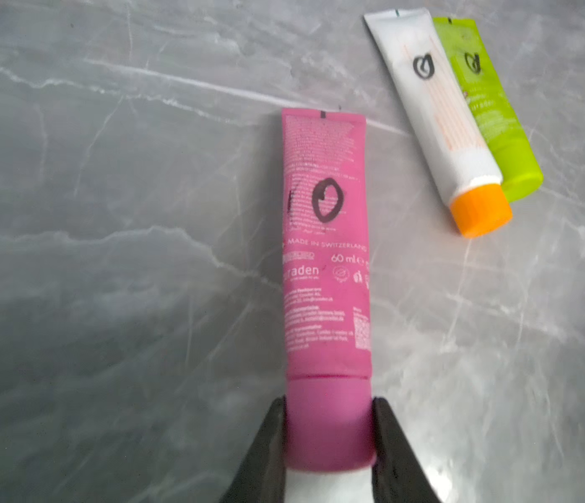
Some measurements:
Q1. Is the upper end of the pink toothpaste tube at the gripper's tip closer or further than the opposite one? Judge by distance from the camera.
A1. Further

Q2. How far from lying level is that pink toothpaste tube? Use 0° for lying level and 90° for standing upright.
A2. 7°

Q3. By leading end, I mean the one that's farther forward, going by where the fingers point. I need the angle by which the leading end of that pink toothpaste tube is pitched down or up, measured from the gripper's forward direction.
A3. 39° up

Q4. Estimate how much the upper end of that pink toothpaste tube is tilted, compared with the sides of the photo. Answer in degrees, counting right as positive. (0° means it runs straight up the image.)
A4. -1

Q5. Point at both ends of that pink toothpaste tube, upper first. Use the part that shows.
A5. (324, 108) and (329, 472)

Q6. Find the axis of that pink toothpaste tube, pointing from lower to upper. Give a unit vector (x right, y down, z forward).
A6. [0.04, -0.91, 0.41]

